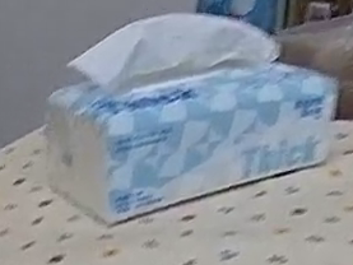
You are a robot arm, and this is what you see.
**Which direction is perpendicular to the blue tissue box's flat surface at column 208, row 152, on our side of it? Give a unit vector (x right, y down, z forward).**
x=0.48, y=0.26, z=-0.84

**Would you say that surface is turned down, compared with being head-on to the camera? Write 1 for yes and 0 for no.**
1

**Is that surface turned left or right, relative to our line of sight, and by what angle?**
right by 32 degrees

